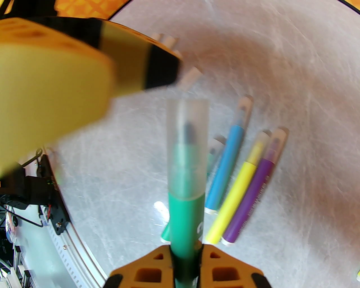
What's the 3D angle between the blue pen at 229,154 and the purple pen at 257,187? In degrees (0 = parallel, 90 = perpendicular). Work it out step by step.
Ends: upper 247,95; lower 208,213
Axis, lower to upper (right, down, forward): [0.36, -0.91, 0.21]
Other ends: upper 282,126; lower 224,244
Other axis, lower to upper: [0.49, -0.86, 0.15]
Result: 8°

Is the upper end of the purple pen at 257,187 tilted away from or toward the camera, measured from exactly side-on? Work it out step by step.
Ends: upper 282,126; lower 224,244
Axis, lower to upper (right, down, forward): [0.49, -0.86, 0.15]
Result: away from the camera

